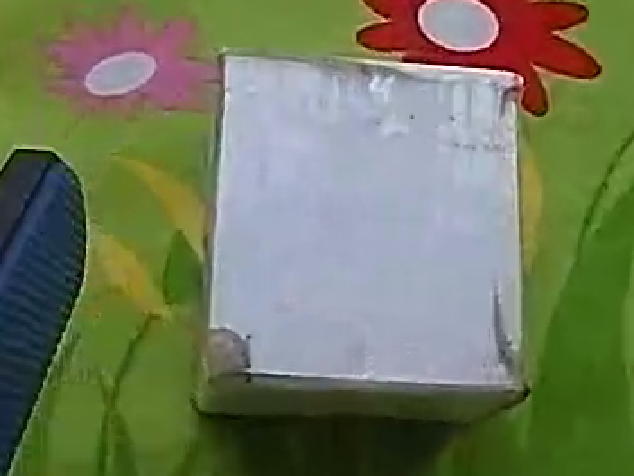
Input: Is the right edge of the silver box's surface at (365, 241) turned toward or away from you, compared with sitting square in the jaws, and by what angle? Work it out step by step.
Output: Normal (right, down, forward): [0.12, -0.26, -0.96]
Line between the fingertips: [1.00, 0.01, -0.03]
Result: 9 degrees away
